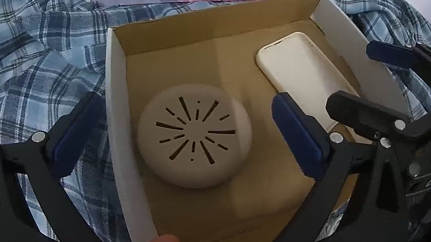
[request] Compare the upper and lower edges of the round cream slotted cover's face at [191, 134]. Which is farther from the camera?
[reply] Upper.
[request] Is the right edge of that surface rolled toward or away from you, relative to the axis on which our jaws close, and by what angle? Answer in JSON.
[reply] {"direction": "none", "degrees": 0}
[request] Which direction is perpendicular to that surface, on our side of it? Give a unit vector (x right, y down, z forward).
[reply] x=0.14, y=-0.33, z=-0.93
